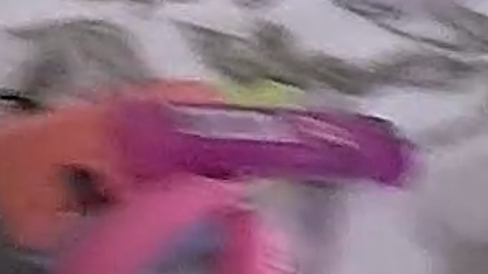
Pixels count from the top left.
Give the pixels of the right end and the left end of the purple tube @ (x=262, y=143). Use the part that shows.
(x=414, y=152) and (x=110, y=138)
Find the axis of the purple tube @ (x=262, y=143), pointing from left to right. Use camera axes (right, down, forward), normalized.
[0.80, 0.05, 0.59]
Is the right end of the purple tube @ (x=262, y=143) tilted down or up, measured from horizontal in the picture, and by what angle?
3° down.
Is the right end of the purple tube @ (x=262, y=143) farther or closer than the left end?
Farther.
